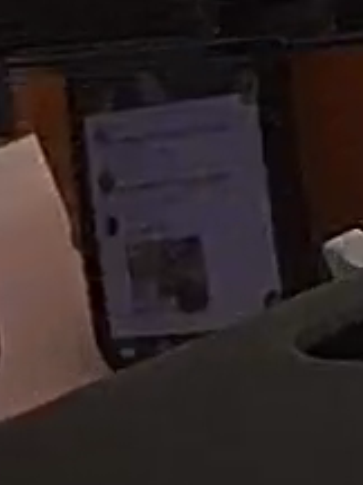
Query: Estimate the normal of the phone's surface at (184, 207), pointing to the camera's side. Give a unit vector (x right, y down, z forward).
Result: [-0.51, 0.12, -0.85]
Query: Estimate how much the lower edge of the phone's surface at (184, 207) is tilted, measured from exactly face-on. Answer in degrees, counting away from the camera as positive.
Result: 7
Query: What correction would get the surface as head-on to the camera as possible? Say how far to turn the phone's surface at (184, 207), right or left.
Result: Turn it right by 31 degrees
